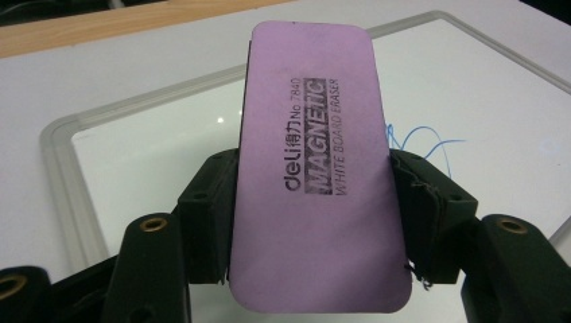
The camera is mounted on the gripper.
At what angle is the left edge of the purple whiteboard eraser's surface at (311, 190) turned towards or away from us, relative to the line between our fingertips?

3° towards us.

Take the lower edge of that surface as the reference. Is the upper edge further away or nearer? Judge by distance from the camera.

Further away.

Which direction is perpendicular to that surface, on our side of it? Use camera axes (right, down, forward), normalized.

[0.06, -0.41, -0.91]

